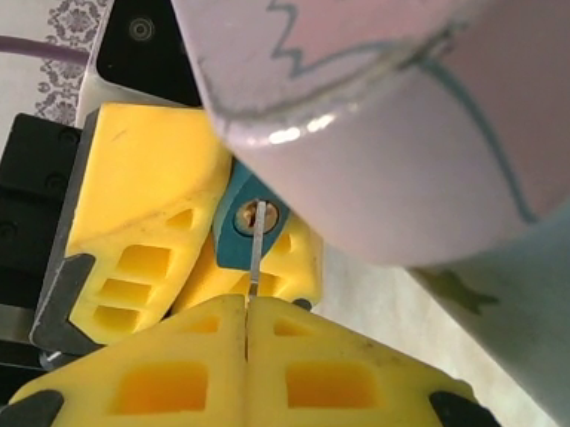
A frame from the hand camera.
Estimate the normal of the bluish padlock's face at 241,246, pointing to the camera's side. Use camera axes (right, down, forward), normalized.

[0.24, 0.59, -0.77]

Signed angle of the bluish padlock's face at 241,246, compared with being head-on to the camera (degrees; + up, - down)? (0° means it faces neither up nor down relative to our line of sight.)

-40

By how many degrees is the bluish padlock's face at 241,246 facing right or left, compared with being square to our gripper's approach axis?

11 deg right

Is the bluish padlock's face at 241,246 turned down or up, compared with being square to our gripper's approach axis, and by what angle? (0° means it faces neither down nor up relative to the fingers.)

1 deg down

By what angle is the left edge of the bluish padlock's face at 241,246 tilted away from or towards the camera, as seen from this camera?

14 deg towards the camera

